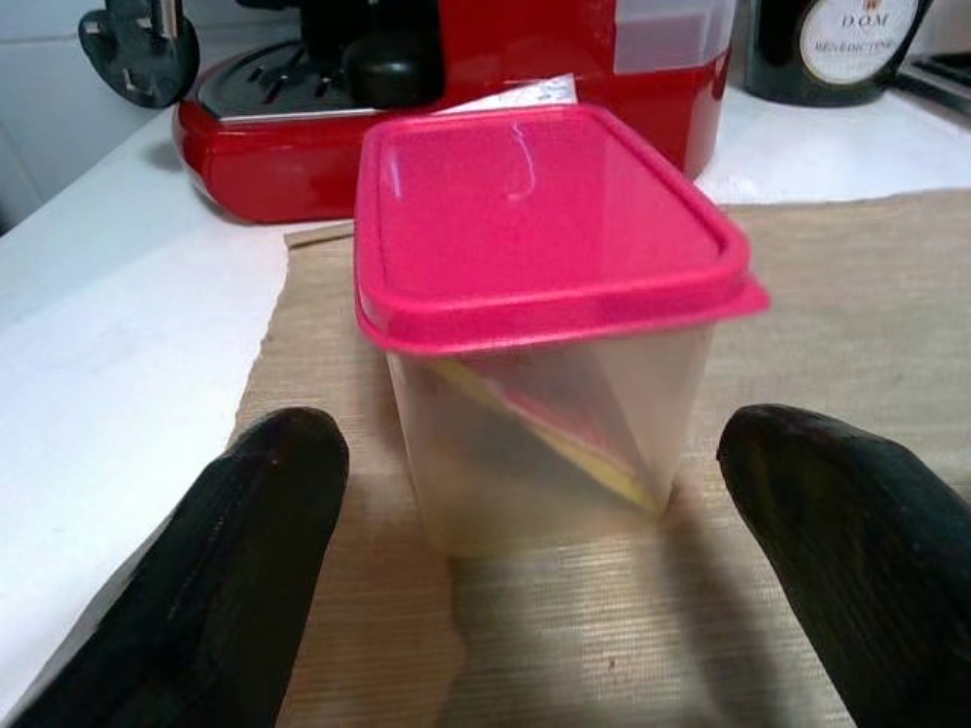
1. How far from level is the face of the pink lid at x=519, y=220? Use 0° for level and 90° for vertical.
1°
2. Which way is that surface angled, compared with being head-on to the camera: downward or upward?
up
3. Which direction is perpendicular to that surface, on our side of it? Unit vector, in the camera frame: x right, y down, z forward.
[-0.06, -0.79, -0.61]
